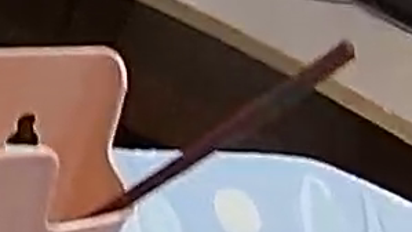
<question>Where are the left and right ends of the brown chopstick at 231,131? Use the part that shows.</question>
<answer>106,211 and 352,47</answer>
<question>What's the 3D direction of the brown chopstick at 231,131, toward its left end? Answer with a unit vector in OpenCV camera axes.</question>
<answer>[-0.80, 0.52, 0.31]</answer>
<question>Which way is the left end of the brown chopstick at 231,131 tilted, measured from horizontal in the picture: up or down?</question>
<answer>down</answer>
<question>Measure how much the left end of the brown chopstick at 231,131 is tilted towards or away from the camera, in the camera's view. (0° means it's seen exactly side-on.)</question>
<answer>away from the camera by 17°</answer>
